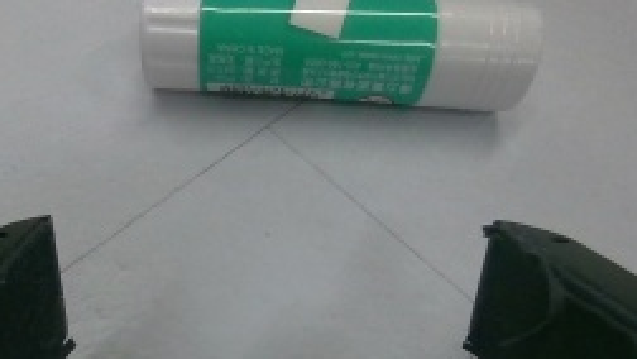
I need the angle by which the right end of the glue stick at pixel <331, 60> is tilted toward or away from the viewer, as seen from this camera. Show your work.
Ends: right <537, 66>; left <142, 55>
Axis, left to right (right, down, forward): [0.99, 0.05, 0.09]
Result: away by 6°
